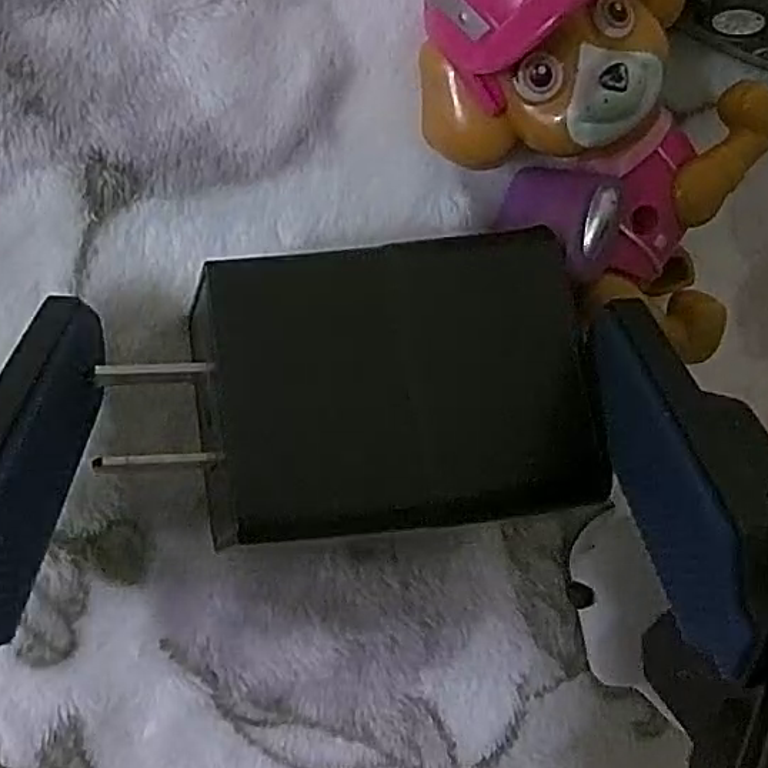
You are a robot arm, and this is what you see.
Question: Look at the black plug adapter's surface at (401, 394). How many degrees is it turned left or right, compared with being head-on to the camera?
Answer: Right by 12 degrees

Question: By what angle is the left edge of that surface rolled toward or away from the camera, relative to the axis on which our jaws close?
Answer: Toward by 7 degrees

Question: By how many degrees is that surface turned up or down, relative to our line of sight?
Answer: Down by 6 degrees

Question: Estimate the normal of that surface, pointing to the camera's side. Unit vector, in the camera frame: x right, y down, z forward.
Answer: x=0.19, y=0.09, z=-0.98

